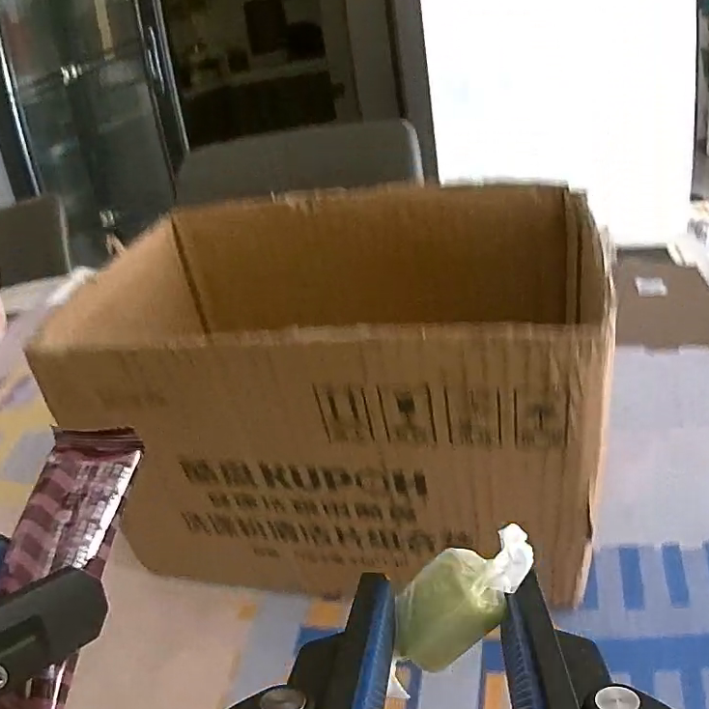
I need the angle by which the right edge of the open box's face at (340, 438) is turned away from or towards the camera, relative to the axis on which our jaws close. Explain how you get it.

Normal (right, down, forward): x=-0.25, y=0.57, z=-0.78
Line between the fingertips: x=0.99, y=-0.01, z=-0.15
Result: 8° towards

